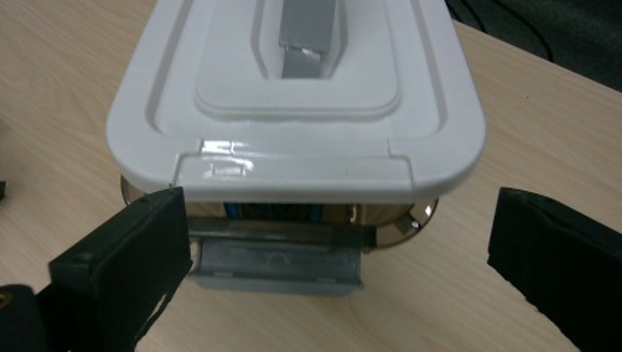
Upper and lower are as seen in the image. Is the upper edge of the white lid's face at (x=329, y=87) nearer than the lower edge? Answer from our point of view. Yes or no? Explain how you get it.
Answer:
Normal (right, down, forward): x=0.00, y=-0.51, z=-0.86
Result: No.
